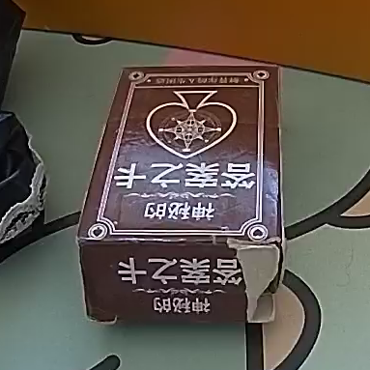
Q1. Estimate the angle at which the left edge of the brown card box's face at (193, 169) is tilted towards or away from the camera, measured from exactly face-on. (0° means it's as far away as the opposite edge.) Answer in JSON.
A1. {"direction": "away", "degrees": 6}

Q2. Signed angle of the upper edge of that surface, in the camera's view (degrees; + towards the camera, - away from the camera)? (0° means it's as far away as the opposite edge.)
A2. -44

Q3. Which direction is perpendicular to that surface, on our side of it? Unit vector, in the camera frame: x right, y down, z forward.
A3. (-0.09, -0.68, -0.73)

